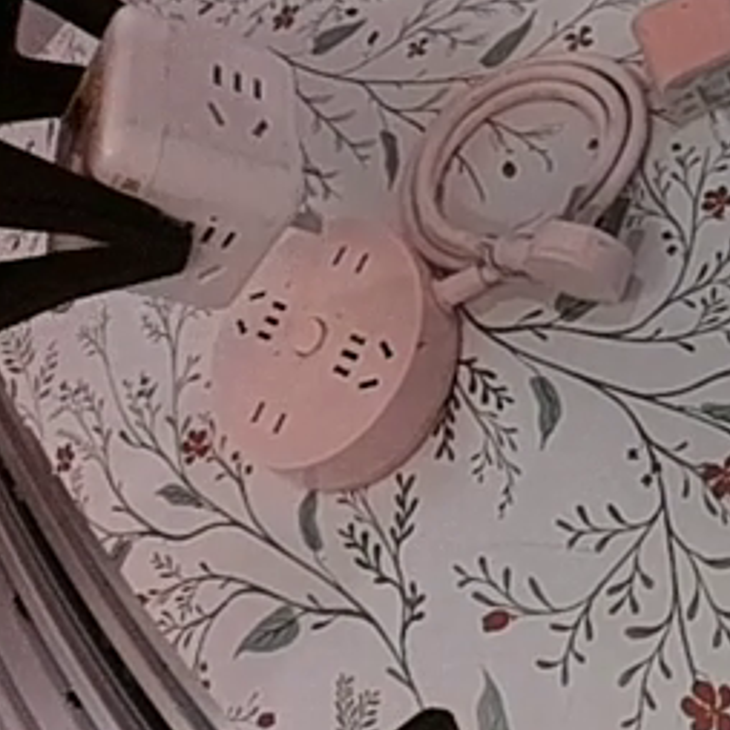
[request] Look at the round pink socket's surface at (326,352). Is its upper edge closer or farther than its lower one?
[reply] farther
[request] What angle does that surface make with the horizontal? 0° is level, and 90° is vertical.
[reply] 1 degree
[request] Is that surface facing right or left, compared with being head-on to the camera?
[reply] left
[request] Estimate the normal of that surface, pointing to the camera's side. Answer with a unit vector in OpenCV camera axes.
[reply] [-0.54, -0.38, -0.75]
